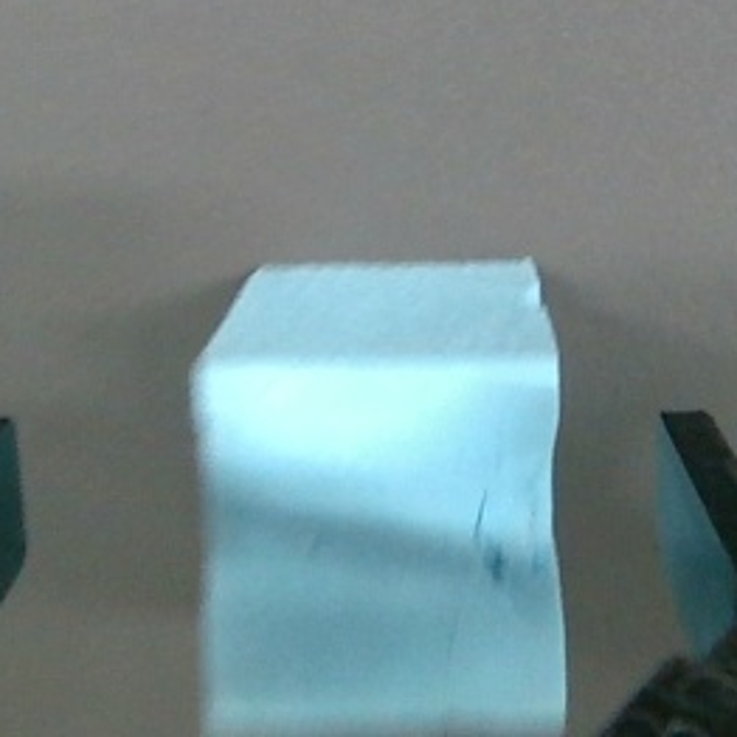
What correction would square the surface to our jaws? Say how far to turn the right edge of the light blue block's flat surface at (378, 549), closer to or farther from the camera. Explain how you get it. Normal (right, down, forward): (-0.07, 0.26, -0.96)
Line between the fingertips: (1.00, -0.01, -0.05)
Result: turn it farther from the camera by 2 degrees
